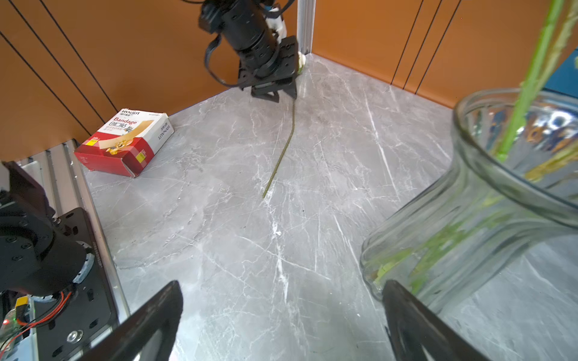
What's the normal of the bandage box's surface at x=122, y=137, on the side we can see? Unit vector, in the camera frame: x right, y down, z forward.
x=0.01, y=-0.63, z=-0.77

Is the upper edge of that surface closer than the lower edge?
Nope

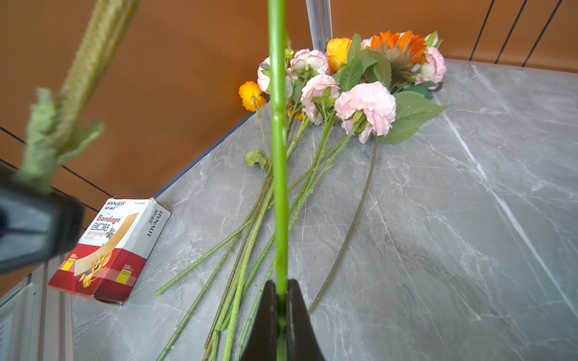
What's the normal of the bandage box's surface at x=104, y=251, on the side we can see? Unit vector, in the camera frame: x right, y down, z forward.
x=-0.25, y=-0.59, z=-0.77

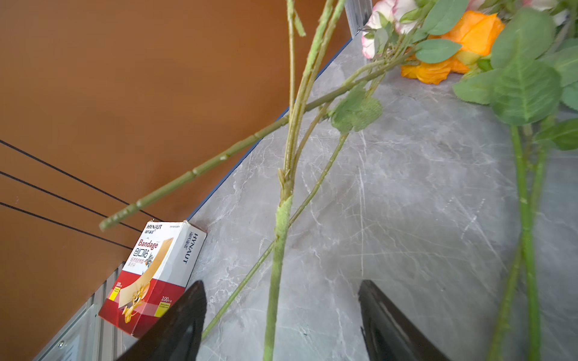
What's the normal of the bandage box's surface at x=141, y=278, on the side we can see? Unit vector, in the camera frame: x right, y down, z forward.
x=-0.45, y=-0.54, z=-0.71

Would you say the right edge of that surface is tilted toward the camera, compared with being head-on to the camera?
Yep

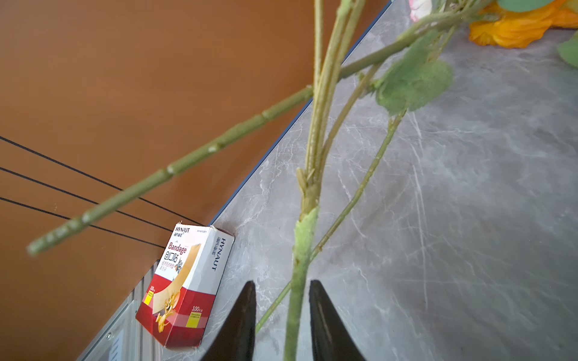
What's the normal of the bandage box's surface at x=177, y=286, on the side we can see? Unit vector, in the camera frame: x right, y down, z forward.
x=-0.55, y=-0.48, z=-0.68

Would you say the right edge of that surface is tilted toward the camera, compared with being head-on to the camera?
Yep

